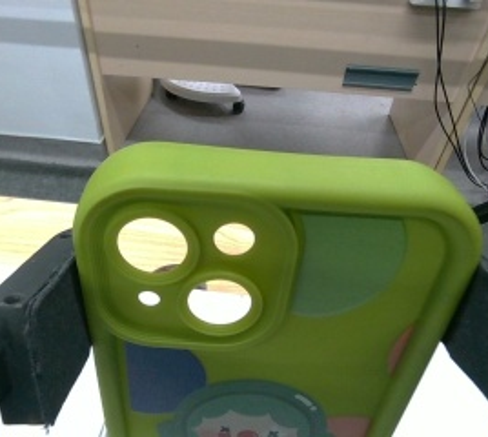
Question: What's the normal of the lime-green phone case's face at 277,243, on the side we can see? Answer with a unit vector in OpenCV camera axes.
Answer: x=0.02, y=0.46, z=-0.89

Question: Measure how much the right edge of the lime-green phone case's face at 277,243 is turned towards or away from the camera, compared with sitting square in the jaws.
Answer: Towards the camera by 1 deg

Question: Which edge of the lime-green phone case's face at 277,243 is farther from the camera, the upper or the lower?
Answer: The lower edge

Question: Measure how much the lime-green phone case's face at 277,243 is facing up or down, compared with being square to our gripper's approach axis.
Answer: Down by 10 deg

